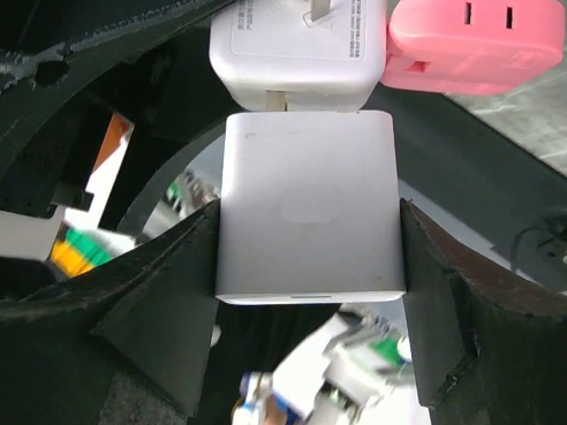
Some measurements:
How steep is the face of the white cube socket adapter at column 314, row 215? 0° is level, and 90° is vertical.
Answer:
77 degrees.
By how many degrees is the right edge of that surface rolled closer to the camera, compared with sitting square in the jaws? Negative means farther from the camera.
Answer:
-2
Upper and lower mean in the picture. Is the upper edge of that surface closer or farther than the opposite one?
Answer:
Farther.
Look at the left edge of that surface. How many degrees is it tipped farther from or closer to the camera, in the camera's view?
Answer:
1 degree farther.
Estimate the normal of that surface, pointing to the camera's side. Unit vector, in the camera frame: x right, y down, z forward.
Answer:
(-0.08, -0.22, -0.97)
